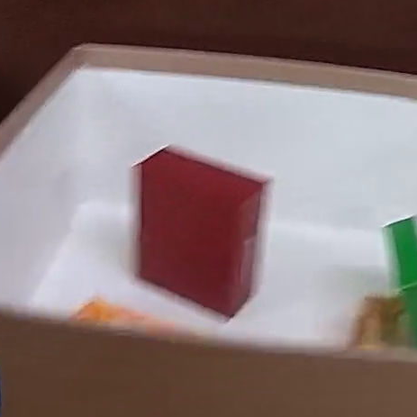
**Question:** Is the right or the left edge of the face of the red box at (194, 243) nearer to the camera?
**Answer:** right

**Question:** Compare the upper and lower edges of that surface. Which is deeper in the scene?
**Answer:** lower

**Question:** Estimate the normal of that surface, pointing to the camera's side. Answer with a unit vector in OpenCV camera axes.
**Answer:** x=-0.49, y=0.43, z=-0.76

